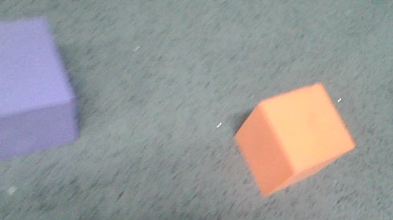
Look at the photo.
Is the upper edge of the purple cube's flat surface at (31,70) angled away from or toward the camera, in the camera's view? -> away from the camera
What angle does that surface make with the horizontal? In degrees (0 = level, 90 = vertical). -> 0°
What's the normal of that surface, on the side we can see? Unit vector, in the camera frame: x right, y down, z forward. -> x=0.21, y=-0.47, z=-0.86
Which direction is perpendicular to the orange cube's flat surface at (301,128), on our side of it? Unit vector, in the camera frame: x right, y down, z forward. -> x=0.21, y=-0.47, z=-0.86
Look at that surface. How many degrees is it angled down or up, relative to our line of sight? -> up by 28°
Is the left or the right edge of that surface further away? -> the right edge
